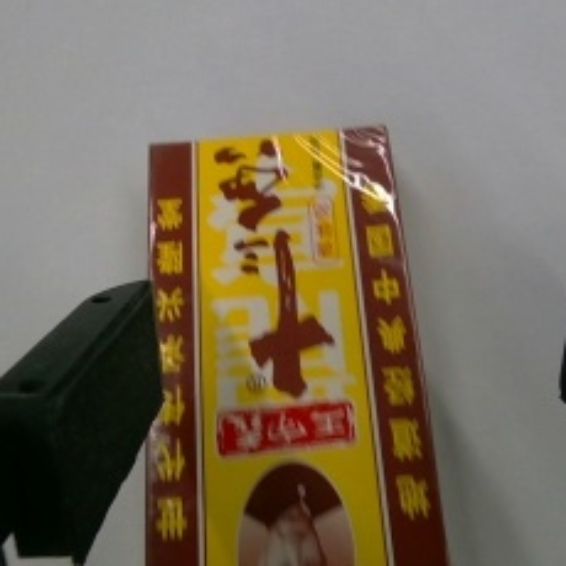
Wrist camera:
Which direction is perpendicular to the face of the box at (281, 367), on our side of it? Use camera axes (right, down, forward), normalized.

x=-0.06, y=-0.29, z=-0.96

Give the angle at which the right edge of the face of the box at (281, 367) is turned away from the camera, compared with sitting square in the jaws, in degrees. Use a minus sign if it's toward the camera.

0

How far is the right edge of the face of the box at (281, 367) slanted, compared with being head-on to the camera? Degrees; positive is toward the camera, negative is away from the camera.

3

